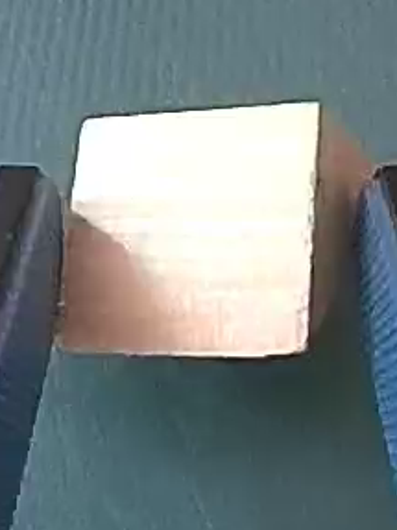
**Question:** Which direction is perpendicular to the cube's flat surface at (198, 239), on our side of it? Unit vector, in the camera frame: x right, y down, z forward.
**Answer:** x=-0.39, y=-0.16, z=-0.91

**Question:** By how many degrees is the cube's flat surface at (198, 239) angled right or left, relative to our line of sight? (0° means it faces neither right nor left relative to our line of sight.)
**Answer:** Left by 23°.

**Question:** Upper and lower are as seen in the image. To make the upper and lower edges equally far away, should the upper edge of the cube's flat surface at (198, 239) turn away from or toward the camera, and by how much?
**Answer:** Turn it toward the camera by 12°.

